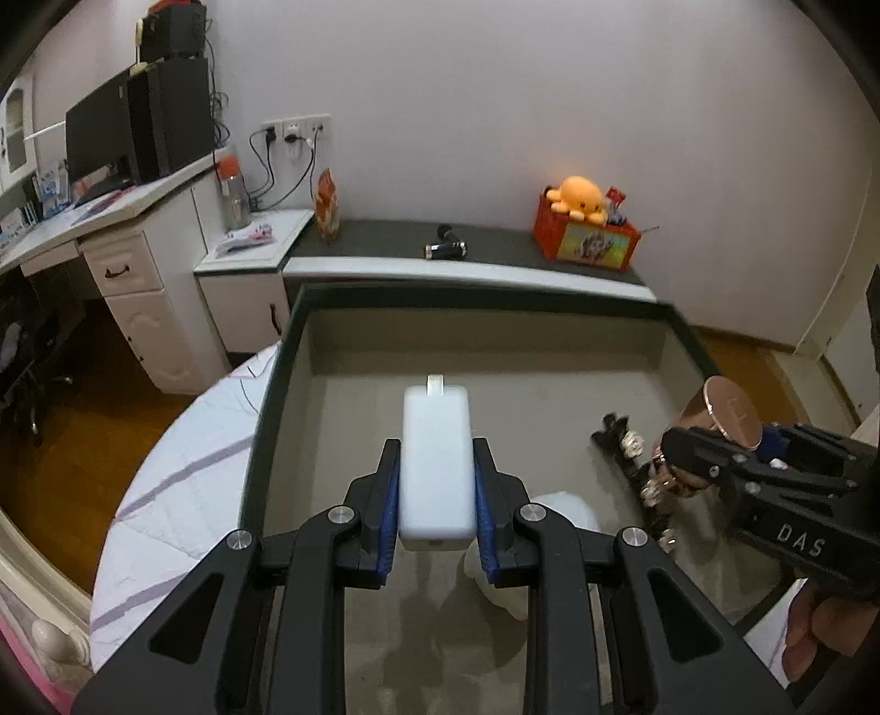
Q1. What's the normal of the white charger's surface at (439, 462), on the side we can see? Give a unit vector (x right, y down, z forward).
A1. x=0.01, y=-0.69, z=-0.73

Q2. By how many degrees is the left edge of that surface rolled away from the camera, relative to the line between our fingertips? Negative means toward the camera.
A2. 1

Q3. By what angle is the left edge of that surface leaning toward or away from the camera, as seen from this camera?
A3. 1 degree toward

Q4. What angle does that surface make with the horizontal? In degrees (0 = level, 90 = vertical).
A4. 5 degrees

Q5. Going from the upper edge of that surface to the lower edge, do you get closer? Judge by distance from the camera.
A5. yes

